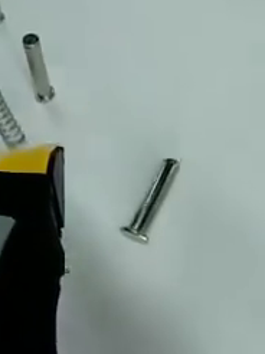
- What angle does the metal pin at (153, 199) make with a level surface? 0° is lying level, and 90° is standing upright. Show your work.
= Ends: lower (133, 238); upper (173, 159)
Axis, upper to lower (right, down, forward): (-0.44, 0.81, -0.39)
Up: (0.06, -0.42, -0.91)
Result: 1°
